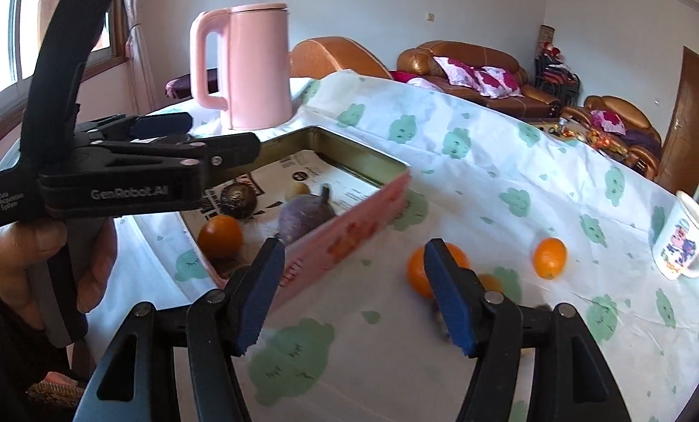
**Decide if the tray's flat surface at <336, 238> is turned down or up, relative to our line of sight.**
down

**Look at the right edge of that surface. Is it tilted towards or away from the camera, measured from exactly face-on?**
away

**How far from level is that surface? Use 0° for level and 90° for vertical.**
87°

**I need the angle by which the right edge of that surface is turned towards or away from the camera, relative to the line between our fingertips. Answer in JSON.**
{"direction": "away", "degrees": 48}

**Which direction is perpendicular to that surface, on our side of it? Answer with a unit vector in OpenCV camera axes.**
(0.73, 0.43, -0.53)

